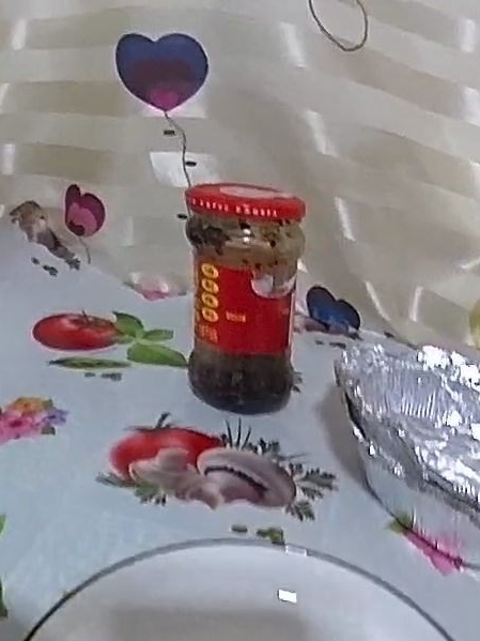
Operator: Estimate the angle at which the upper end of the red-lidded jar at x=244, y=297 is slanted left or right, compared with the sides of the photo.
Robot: 1° left
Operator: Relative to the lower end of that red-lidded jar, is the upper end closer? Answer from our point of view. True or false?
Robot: true
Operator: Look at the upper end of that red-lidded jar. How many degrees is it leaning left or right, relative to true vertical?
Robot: 3° left
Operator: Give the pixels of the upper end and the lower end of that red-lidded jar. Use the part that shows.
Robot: x=238, y=183 and x=244, y=413
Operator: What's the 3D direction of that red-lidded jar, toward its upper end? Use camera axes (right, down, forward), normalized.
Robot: x=0.03, y=-0.94, z=-0.35
